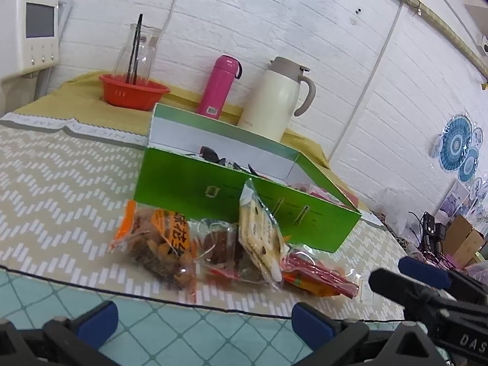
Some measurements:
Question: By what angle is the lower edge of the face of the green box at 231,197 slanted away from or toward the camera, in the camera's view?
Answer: Away by 33°.

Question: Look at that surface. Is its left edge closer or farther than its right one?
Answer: Closer.

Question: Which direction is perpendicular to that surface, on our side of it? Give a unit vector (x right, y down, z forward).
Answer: x=0.22, y=0.50, z=-0.84

